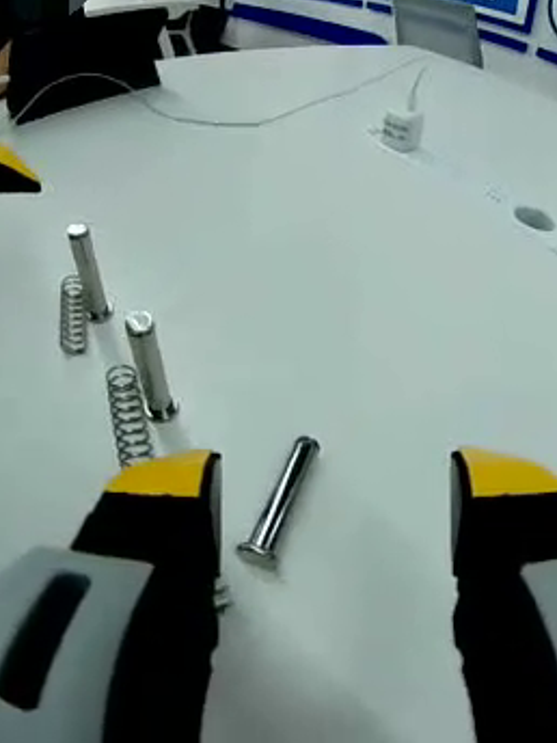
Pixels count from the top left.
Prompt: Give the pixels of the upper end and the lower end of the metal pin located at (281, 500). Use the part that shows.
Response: (309, 437) and (252, 561)

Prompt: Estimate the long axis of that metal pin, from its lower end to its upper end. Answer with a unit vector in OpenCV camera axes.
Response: (0.38, -0.67, 0.64)

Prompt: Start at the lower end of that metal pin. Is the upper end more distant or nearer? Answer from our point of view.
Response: more distant

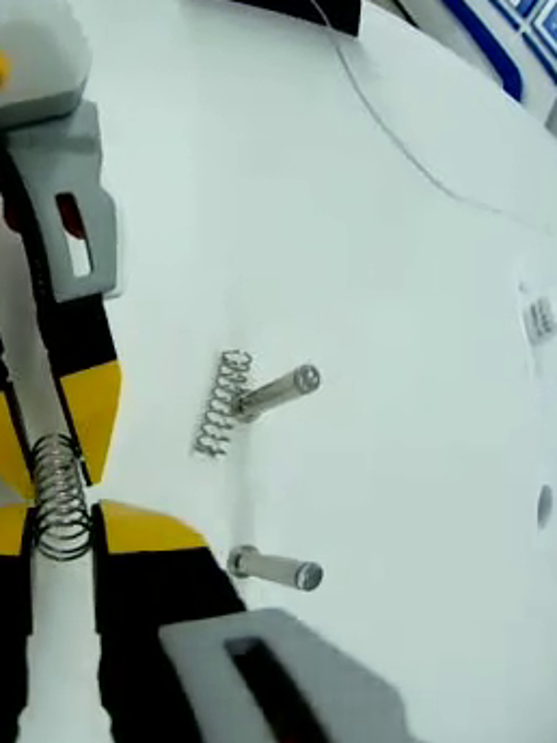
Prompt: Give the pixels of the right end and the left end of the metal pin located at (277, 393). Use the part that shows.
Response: (319, 372) and (235, 412)

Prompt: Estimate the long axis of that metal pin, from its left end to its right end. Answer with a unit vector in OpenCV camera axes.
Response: (0.51, -0.27, -0.82)

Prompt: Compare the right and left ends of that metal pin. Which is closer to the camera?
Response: right

